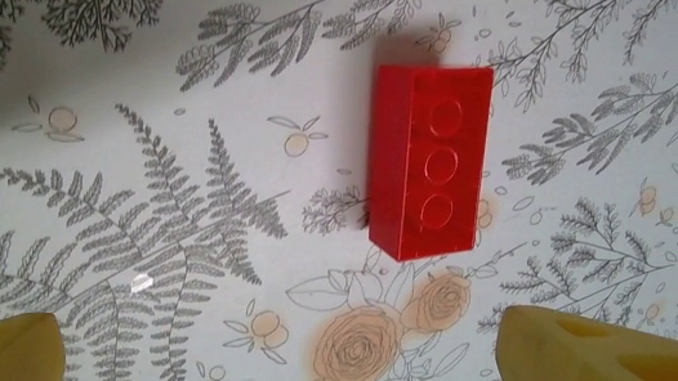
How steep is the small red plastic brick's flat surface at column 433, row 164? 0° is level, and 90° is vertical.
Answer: 2°.
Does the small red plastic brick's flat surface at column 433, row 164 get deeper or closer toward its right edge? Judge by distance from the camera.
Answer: Deeper.
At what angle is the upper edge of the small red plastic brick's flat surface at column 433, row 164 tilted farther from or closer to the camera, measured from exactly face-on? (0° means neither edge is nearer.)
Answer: 18° closer to the camera.
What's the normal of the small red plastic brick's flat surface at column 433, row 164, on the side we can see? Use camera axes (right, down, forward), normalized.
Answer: x=0.41, y=0.31, z=-0.86
